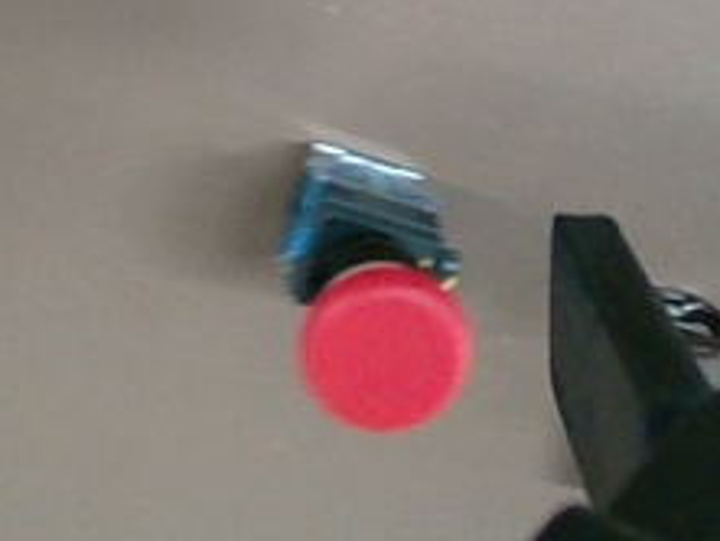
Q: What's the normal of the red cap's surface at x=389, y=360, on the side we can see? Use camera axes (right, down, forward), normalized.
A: (0.10, 0.47, -0.88)
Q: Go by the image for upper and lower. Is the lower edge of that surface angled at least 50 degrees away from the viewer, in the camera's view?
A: No
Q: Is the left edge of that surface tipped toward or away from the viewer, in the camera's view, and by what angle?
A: 8 degrees toward the viewer
